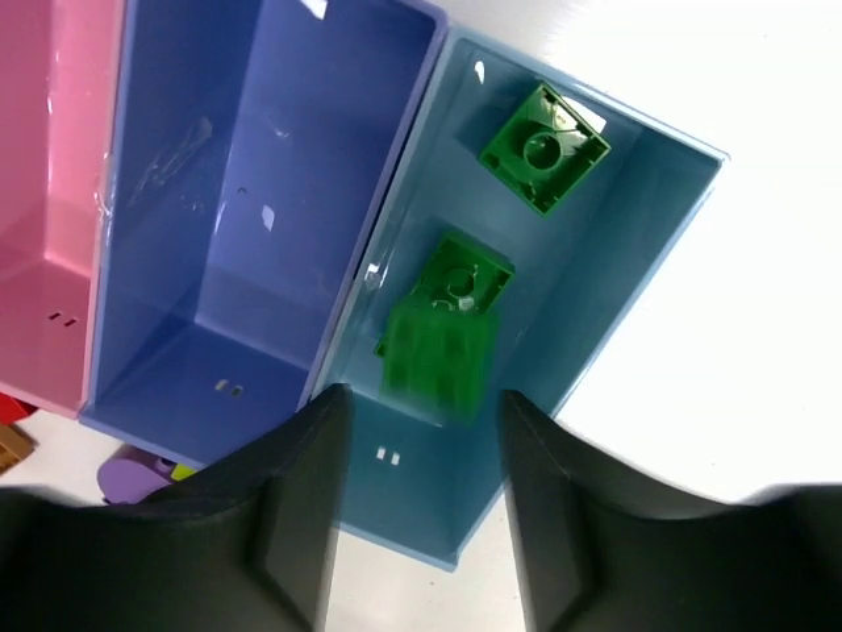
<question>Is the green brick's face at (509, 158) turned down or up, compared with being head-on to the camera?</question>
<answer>Down</answer>
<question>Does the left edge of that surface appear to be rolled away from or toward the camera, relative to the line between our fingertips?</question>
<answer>Away from the camera</answer>
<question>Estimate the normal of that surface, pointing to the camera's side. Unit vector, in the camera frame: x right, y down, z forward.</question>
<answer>(-0.34, 0.45, -0.83)</answer>
